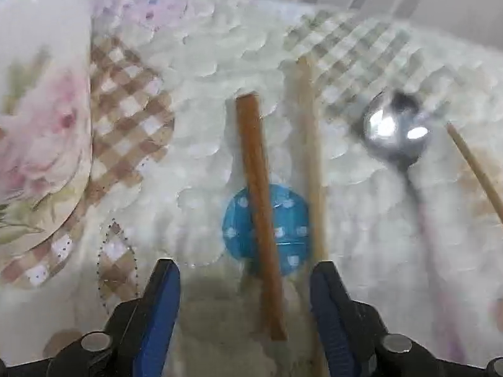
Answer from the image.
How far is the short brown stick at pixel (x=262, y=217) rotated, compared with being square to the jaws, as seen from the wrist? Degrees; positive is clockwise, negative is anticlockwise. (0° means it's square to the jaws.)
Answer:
-9
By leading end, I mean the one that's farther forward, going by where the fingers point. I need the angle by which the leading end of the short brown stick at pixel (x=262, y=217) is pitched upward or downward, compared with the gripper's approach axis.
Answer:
49 degrees upward
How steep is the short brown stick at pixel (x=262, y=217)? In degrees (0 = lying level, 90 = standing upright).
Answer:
1 degree
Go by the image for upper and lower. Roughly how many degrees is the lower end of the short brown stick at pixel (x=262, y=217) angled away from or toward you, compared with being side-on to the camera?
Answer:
22 degrees toward me
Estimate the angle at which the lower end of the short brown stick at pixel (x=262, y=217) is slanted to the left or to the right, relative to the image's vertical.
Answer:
8 degrees to the right
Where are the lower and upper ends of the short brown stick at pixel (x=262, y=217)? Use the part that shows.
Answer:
(x=278, y=340) and (x=244, y=94)
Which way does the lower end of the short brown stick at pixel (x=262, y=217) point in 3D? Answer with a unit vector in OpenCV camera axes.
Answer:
[0.12, 0.91, -0.40]
